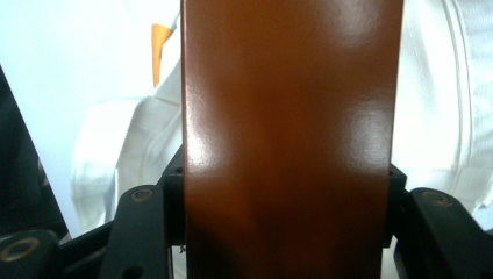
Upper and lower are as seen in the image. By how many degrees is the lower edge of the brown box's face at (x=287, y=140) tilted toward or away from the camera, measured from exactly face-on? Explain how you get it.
Normal (right, down, forward): (-0.02, 0.12, -0.99)
Result: away by 7 degrees

